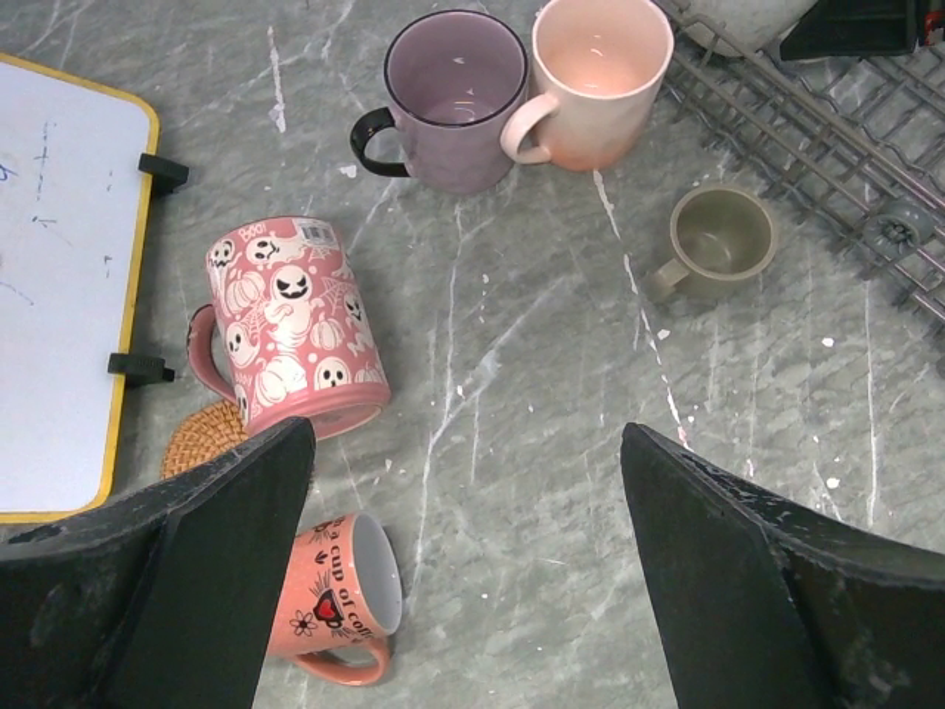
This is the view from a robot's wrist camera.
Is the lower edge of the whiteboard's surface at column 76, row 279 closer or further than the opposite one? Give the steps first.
Normal (right, down, forward): [0.54, -0.24, -0.80]
Result: Closer.
